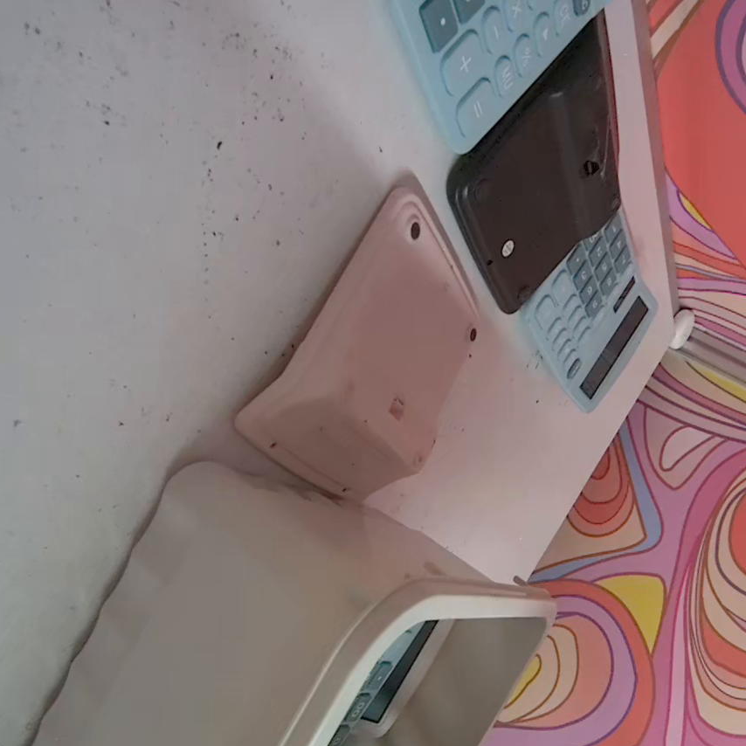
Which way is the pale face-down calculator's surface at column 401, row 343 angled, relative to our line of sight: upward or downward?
Down
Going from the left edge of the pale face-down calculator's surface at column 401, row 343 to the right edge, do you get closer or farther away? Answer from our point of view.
Farther away
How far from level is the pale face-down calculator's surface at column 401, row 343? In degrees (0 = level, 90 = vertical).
14°
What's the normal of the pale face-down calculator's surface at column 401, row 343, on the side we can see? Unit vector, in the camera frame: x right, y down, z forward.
(0.76, 0.18, -0.62)
